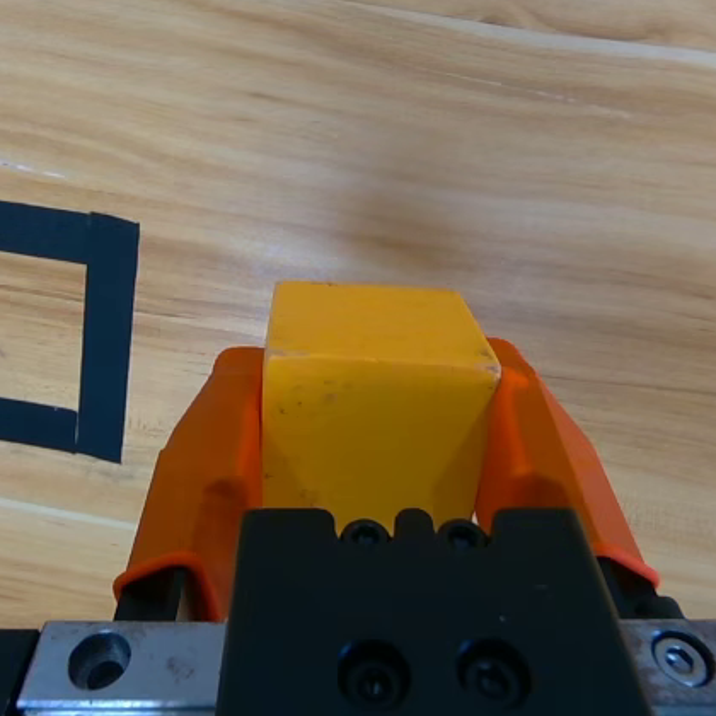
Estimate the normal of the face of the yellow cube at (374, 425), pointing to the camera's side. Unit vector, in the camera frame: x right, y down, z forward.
x=0.04, y=0.46, z=-0.89
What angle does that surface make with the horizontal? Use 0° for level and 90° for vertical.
11°
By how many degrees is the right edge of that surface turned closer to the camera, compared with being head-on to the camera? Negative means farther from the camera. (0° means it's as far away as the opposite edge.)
-4
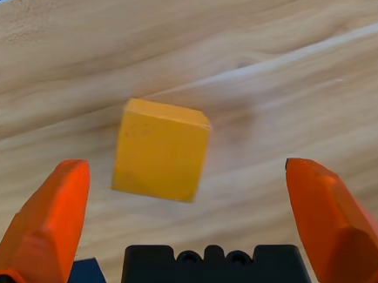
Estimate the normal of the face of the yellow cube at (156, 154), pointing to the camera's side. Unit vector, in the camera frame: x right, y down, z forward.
x=0.06, y=0.27, z=-0.96
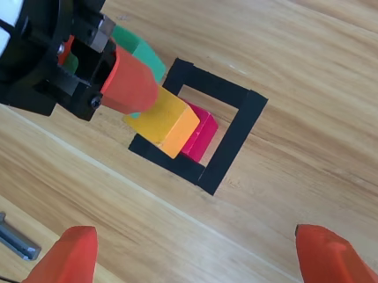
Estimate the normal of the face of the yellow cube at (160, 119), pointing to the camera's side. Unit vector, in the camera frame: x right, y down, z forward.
x=-0.25, y=-0.19, z=-0.95
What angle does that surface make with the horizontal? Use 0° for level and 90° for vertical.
3°
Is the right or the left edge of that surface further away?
left
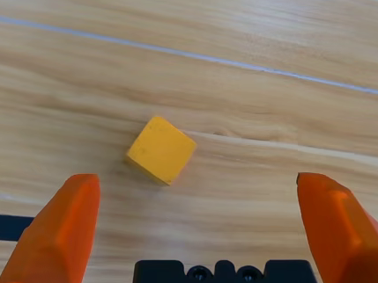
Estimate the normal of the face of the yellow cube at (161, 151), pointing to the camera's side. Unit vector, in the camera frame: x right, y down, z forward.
x=0.22, y=-0.14, z=-0.97
